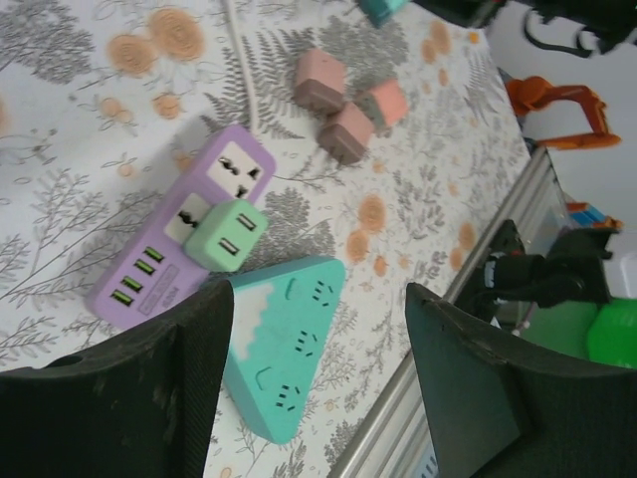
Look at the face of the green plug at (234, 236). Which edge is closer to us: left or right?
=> Left.
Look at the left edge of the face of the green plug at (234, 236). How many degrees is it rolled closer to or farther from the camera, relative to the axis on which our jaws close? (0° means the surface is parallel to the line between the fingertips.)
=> 36 degrees closer.
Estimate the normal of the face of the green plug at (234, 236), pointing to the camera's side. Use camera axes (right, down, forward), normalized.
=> (0.58, -0.03, -0.81)
